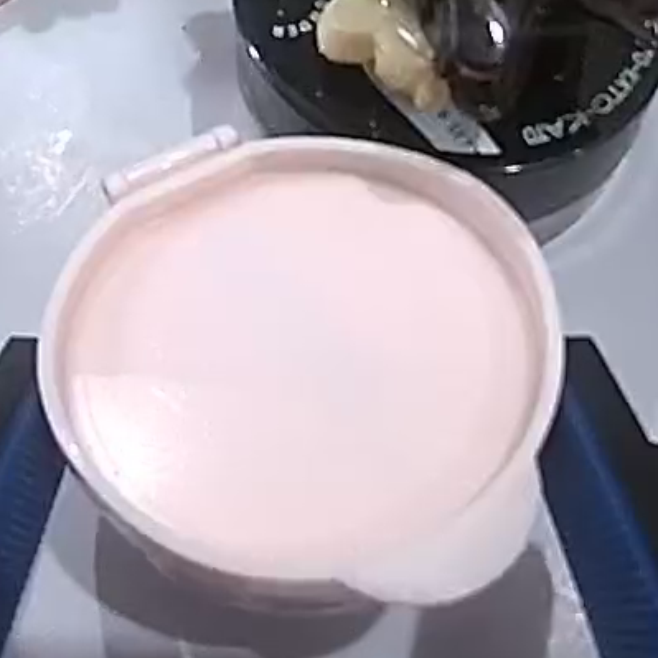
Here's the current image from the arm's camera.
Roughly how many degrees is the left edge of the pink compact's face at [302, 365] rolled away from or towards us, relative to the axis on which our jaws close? Away from us by 2°.
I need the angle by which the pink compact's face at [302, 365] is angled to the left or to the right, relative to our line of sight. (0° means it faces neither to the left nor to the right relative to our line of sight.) To the left by 2°.
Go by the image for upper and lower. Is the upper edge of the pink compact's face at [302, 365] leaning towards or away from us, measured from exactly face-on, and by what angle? Away from us by 26°.
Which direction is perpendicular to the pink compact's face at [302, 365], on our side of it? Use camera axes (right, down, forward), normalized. (0.00, -0.46, -0.89)
